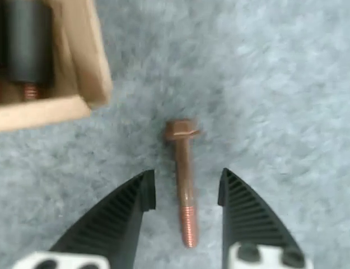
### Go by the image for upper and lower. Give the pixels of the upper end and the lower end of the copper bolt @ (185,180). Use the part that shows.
(179,119) and (191,247)

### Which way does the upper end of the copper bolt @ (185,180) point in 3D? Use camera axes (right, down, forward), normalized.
(-0.09, -0.99, -0.12)

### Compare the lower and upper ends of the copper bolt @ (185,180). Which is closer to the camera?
Upper

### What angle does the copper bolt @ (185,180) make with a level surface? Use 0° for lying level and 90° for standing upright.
2 degrees

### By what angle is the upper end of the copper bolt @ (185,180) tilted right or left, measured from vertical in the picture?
5 degrees left

